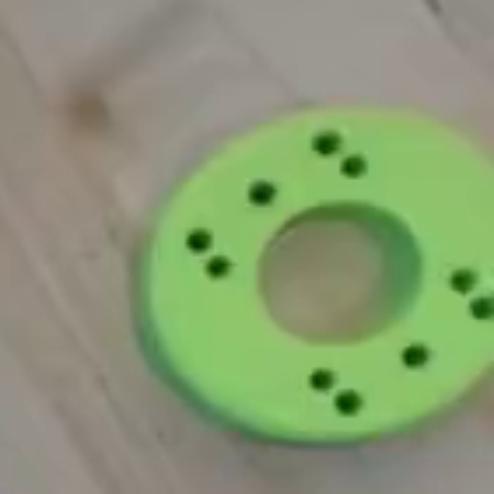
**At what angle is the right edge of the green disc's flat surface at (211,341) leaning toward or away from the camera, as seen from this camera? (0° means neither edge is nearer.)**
15° away

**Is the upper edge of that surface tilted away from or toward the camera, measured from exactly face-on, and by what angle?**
6° away

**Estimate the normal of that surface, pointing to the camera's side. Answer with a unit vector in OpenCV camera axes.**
[0.27, -0.17, -0.95]

